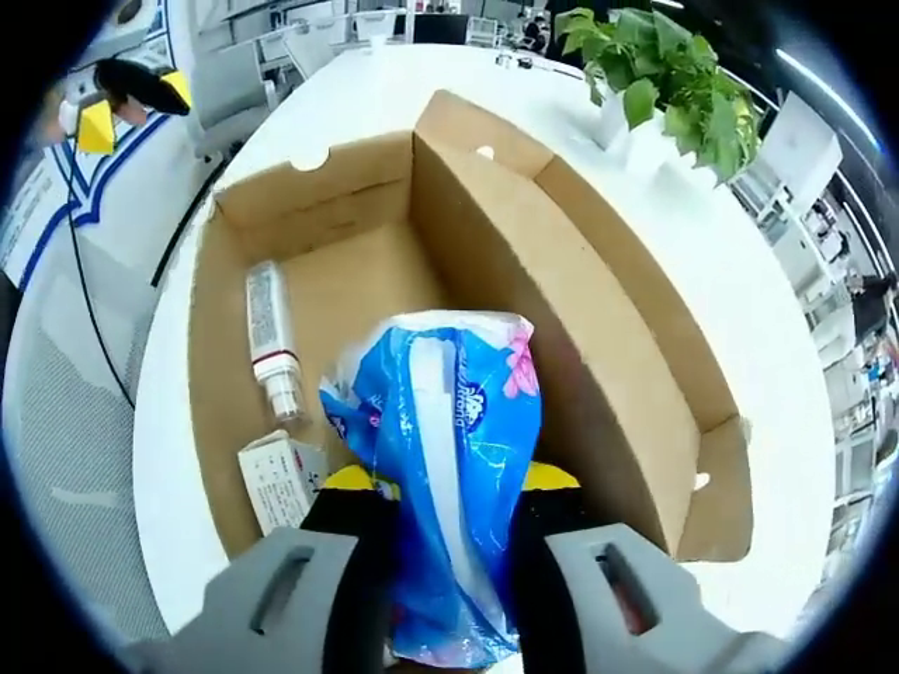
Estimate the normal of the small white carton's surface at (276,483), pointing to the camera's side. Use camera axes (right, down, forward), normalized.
(0.13, -0.45, -0.88)
